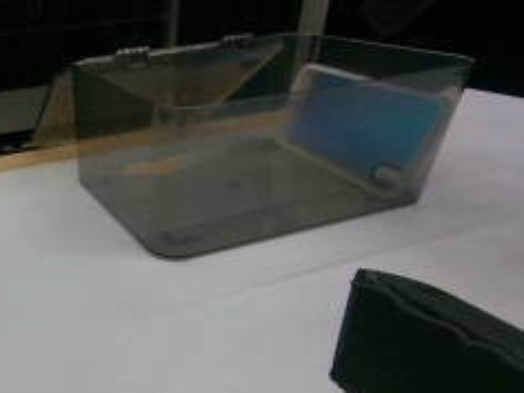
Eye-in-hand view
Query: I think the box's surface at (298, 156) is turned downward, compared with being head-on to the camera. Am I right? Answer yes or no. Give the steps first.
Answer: Normal (right, down, forward): x=0.60, y=0.41, z=-0.68
Result: yes
